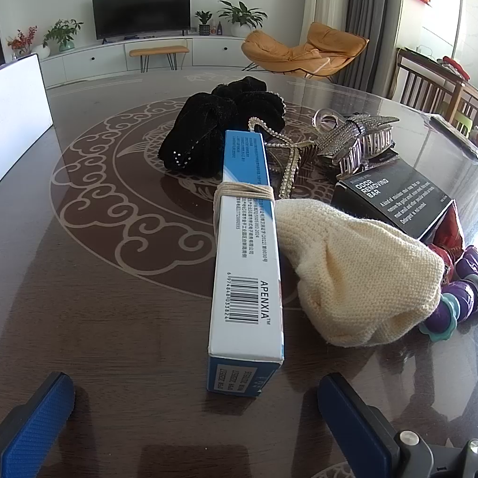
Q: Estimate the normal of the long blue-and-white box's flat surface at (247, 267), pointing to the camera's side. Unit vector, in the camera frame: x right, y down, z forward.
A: [0.11, -0.69, -0.71]
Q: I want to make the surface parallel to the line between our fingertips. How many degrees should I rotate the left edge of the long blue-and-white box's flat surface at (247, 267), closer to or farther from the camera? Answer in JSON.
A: {"turn": "closer", "degrees": 2}
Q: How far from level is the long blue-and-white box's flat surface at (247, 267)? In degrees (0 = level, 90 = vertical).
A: 1 degree
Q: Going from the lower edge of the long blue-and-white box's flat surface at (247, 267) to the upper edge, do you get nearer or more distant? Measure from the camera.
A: More distant
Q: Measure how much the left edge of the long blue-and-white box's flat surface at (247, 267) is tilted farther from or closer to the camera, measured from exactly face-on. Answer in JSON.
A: {"direction": "closer", "degrees": 10}
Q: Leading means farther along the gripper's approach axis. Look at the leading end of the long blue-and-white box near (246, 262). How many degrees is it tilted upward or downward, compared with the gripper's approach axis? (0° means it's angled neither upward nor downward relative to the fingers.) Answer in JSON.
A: {"direction": "up", "degrees": 42}
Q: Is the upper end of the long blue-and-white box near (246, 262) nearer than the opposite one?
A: No
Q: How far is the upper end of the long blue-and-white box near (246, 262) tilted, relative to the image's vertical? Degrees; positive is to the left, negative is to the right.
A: 1
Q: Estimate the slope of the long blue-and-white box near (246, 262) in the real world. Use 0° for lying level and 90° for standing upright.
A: 2 degrees
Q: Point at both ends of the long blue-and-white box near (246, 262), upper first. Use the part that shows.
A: (240, 128) and (245, 397)
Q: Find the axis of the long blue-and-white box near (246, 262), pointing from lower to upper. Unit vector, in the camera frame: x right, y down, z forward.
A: [0.00, -0.72, 0.69]
